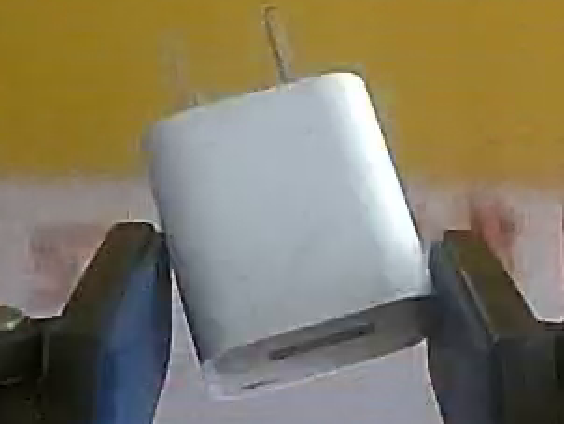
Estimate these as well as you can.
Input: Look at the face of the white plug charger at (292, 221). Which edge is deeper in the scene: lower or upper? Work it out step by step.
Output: Normal (right, down, forward): (-0.07, -0.33, -0.94)
Result: upper
